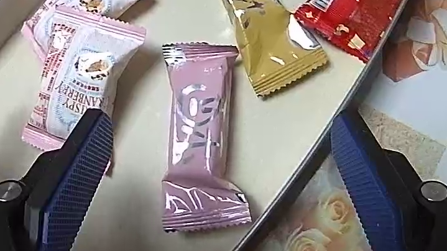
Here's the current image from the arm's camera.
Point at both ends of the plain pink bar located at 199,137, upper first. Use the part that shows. 197,42 and 202,232
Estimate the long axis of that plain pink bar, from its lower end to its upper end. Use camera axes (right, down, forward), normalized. x=-0.04, y=-0.97, z=0.25
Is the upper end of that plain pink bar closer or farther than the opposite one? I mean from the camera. farther
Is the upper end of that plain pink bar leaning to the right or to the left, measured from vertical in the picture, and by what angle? to the left by 1°
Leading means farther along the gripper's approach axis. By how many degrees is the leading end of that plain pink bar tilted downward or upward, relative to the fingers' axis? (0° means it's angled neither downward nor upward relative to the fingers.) upward by 44°
